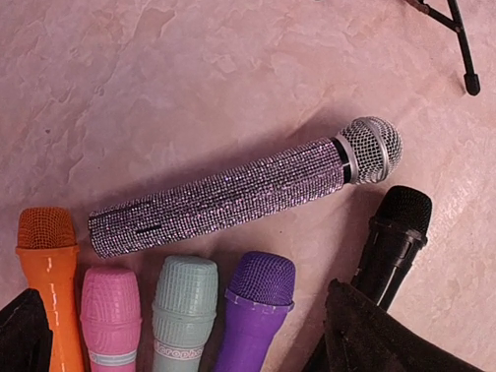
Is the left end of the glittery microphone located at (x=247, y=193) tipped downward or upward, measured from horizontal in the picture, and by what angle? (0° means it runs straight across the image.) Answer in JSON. {"direction": "down", "degrees": 18}
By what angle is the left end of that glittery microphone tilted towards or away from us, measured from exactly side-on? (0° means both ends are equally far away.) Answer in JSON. {"direction": "towards", "degrees": 5}
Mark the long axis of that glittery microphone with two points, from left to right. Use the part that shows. (x=90, y=239) and (x=400, y=137)
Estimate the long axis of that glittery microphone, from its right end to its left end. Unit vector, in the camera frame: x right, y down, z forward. [-0.95, 0.31, -0.08]
